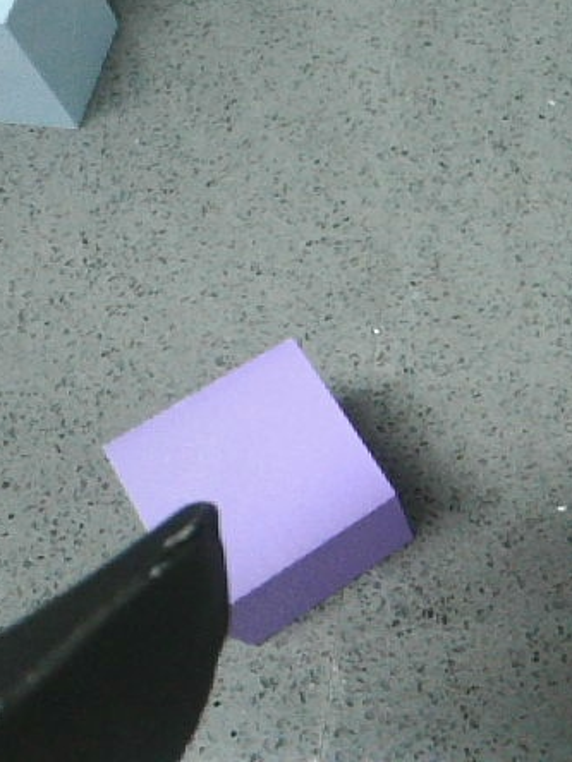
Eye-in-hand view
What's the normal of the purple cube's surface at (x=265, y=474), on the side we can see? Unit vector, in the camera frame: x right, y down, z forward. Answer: [-0.20, -0.36, -0.91]
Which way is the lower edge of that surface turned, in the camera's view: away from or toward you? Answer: Toward
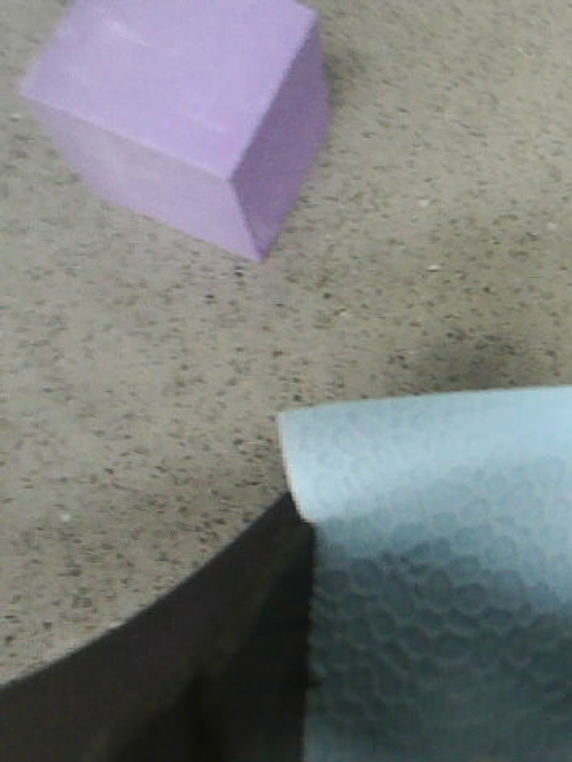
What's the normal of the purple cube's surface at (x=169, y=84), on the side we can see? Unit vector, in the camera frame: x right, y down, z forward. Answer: [-0.10, -0.22, -0.97]
